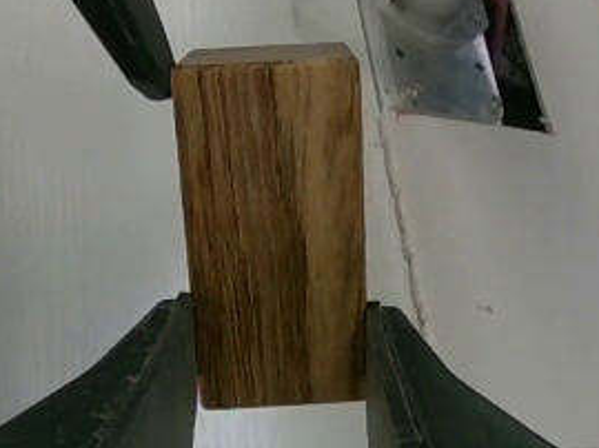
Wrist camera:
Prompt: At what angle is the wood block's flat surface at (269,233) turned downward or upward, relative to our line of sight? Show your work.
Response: Normal (right, down, forward): [0.01, 0.28, -0.96]
Result: Down by 17 degrees

